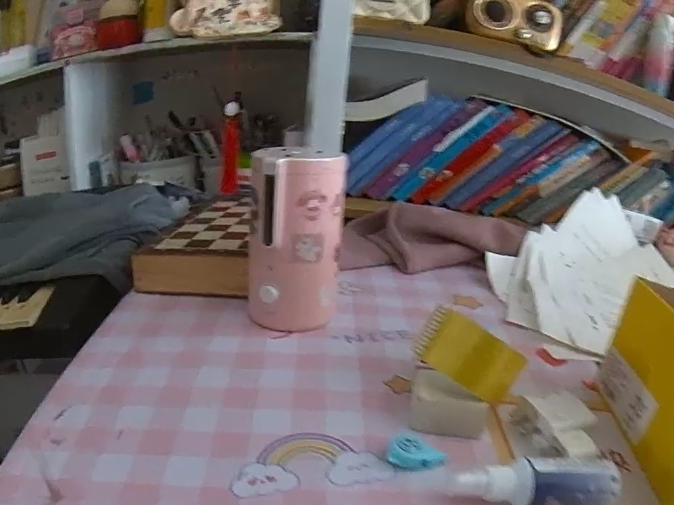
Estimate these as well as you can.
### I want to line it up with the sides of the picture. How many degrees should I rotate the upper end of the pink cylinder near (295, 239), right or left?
turn it left by 4 deg

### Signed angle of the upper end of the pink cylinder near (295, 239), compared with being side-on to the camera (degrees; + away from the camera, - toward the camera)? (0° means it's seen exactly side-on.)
-19

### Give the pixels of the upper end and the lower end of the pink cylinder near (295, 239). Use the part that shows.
(303, 147) and (290, 331)

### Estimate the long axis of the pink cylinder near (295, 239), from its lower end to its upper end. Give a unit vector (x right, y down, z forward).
(0.10, -0.94, -0.33)

